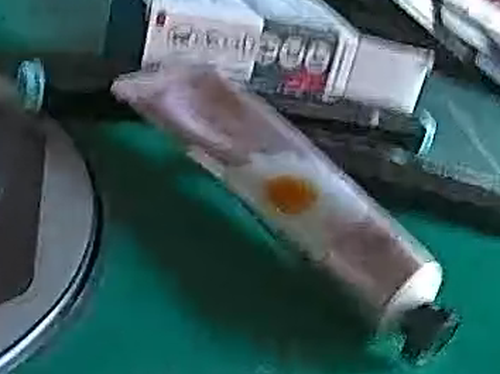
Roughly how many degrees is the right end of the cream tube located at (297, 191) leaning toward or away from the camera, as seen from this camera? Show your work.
Ends: right (444, 344); left (136, 54)
Axis, left to right (right, down, forward): x=0.60, y=0.57, z=-0.56
Result: Toward the camera by 34 degrees
